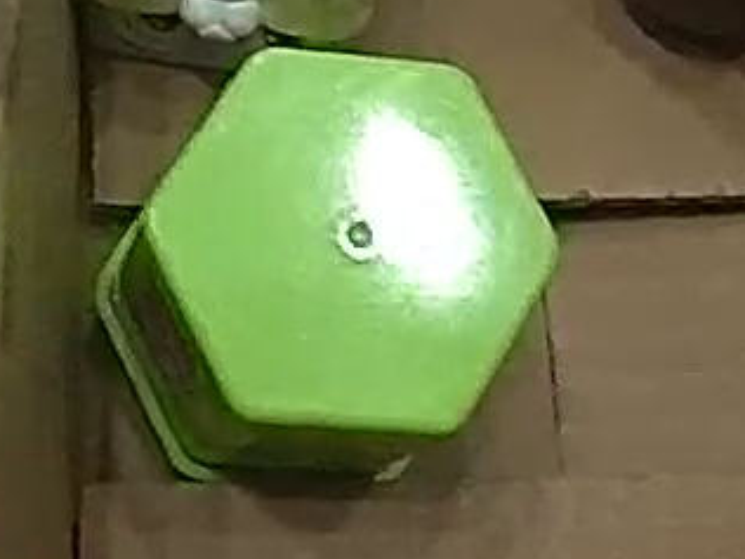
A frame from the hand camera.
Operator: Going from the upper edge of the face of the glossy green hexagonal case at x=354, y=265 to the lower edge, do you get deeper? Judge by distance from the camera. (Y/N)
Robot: N
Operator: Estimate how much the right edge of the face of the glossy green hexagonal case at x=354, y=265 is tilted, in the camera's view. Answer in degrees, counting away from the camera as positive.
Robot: 11
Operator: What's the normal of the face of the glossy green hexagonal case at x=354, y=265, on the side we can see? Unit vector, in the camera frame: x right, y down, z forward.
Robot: [0.19, -0.22, -0.96]
